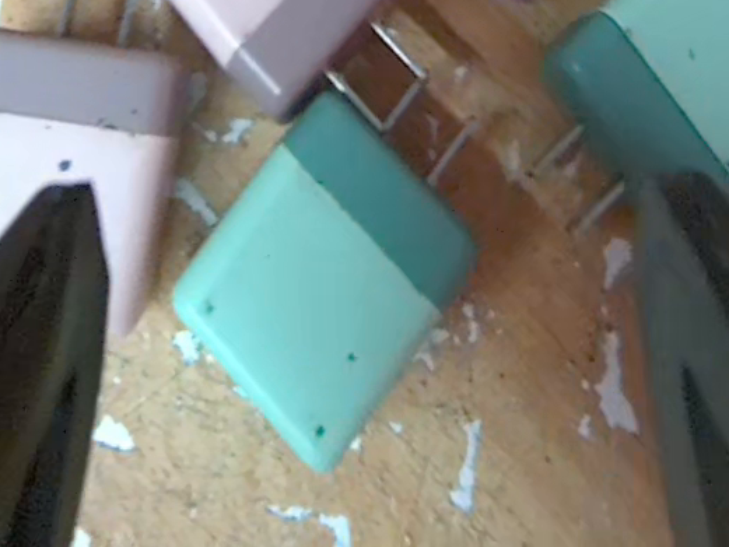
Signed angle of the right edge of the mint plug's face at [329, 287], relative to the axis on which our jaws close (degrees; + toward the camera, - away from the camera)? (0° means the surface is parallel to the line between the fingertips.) -4
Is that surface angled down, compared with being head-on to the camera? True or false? True
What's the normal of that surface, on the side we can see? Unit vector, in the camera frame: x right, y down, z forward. [0.07, 0.13, -0.99]
